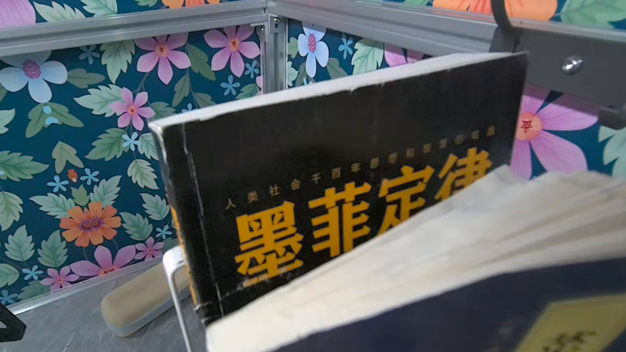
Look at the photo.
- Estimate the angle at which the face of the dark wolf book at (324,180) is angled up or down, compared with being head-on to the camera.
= down by 20 degrees
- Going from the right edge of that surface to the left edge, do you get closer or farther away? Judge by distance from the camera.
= closer
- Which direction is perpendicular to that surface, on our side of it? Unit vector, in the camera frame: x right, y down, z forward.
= [0.48, 0.28, -0.83]
